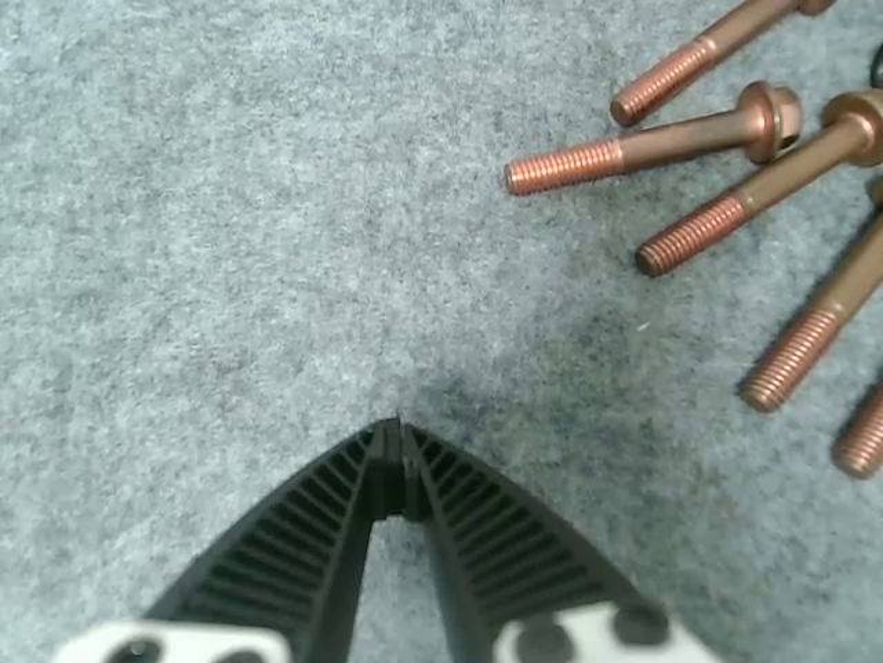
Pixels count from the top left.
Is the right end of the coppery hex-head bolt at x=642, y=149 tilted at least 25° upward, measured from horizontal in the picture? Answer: Nope
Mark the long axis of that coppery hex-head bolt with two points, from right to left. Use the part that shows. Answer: x=801, y=111 and x=506, y=182
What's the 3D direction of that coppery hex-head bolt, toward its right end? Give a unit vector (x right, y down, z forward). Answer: [0.97, -0.22, -0.07]
